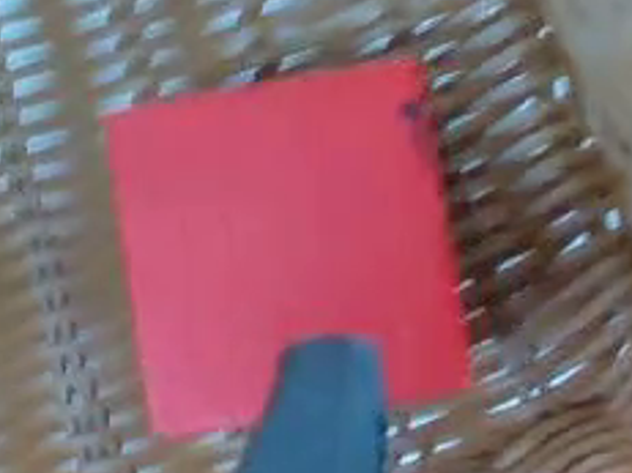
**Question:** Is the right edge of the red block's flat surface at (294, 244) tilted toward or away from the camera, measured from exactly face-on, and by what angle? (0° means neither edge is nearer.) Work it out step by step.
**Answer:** Normal (right, down, forward): [-0.07, -0.08, -0.99]
Result: toward by 5°

